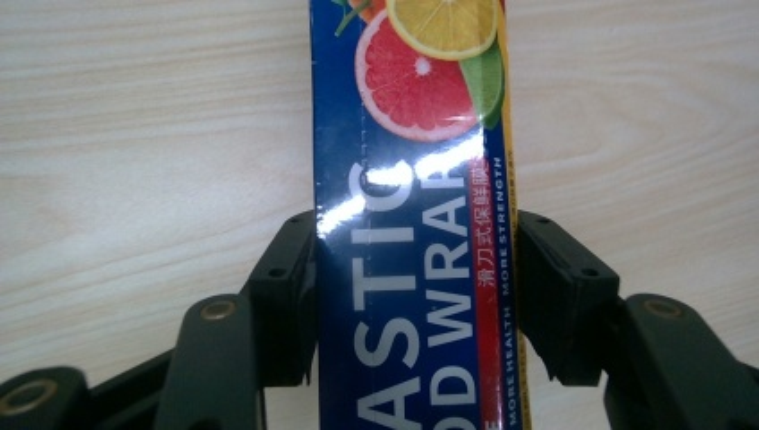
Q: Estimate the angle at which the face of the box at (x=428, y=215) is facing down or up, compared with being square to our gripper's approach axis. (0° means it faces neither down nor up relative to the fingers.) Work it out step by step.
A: Normal (right, down, forward): x=-0.02, y=-0.12, z=-0.99
Fingers: x=0.00, y=-0.30, z=0.95
Result: 24° up
